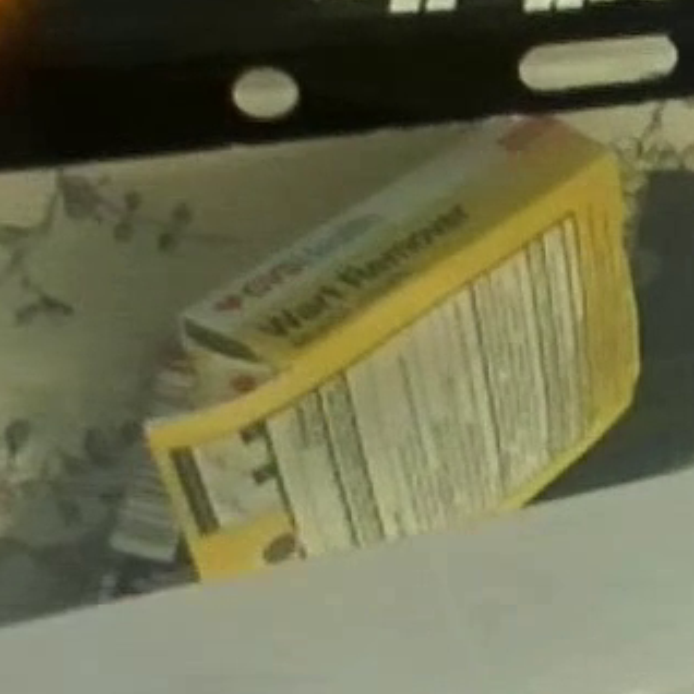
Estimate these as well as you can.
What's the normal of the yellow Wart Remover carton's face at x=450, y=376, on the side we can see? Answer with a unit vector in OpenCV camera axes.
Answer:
x=0.71, y=0.37, z=-0.60
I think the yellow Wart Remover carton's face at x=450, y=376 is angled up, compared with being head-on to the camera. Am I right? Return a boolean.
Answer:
false
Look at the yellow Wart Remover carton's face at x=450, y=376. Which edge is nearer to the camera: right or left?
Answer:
left
